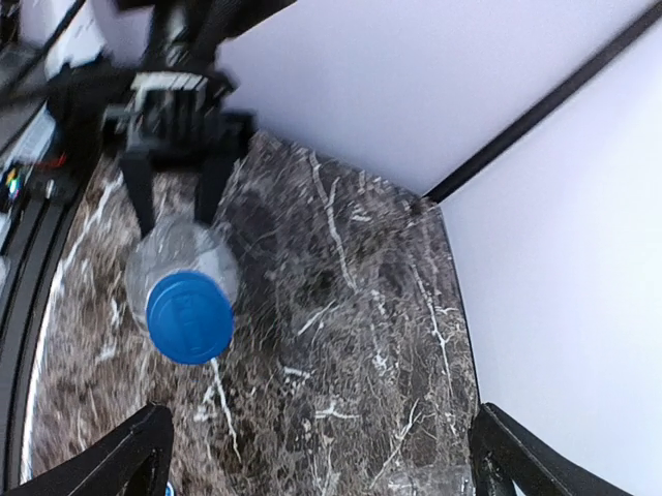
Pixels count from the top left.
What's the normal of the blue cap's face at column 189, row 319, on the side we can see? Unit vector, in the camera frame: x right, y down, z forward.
(0.52, 0.13, -0.85)

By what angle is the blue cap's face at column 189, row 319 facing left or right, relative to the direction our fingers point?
right by 31°

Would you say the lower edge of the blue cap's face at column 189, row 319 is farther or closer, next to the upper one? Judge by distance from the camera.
farther

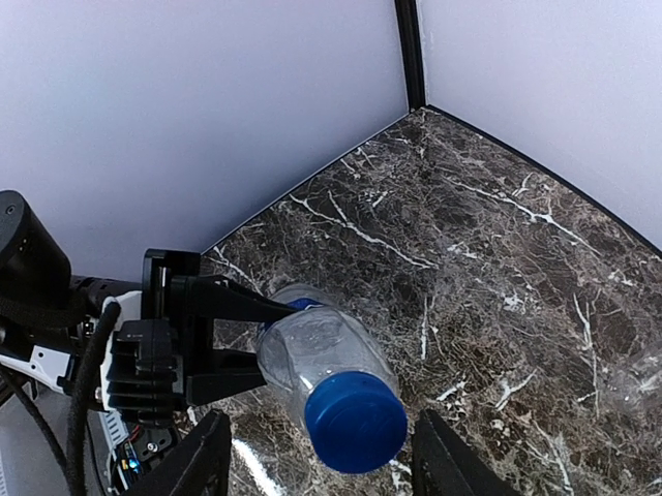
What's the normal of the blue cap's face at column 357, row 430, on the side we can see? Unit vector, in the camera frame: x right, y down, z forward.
(0.16, -0.03, -0.99)

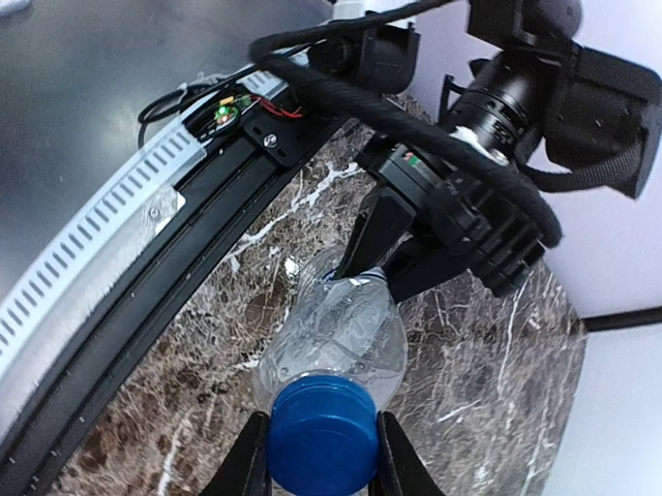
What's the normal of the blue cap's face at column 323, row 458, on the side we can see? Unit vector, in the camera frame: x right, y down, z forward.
(0.00, -0.02, -1.00)

